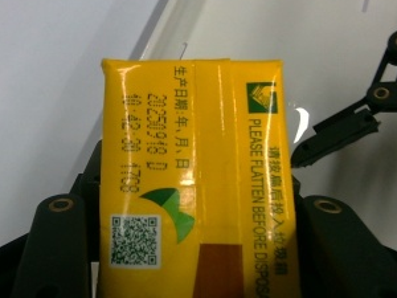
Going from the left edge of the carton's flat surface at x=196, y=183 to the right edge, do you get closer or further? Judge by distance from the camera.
Further.
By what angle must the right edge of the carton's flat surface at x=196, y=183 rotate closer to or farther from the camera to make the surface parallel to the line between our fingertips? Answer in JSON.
{"turn": "none", "degrees": 0}
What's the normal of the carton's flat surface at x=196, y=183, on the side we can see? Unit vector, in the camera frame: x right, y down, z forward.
x=0.16, y=-0.10, z=-0.98
